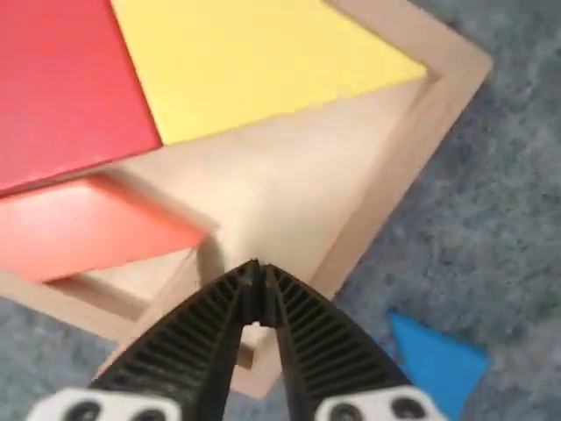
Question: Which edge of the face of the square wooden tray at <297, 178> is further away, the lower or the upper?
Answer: the lower edge

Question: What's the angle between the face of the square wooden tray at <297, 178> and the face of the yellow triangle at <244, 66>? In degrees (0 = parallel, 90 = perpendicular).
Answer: 5°

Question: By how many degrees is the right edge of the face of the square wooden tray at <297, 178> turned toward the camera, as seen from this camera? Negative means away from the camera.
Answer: 0

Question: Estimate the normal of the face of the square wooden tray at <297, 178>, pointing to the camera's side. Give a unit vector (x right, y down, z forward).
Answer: x=-0.05, y=0.35, z=-0.94

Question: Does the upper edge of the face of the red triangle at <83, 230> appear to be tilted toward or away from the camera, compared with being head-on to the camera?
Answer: toward the camera

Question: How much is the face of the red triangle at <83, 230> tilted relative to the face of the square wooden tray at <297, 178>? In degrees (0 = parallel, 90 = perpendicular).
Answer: 4°

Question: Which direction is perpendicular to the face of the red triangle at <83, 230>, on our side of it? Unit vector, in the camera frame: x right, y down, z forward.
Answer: x=0.00, y=0.30, z=-0.95

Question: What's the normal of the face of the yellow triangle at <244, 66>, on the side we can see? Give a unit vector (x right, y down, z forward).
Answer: x=0.03, y=0.29, z=-0.96

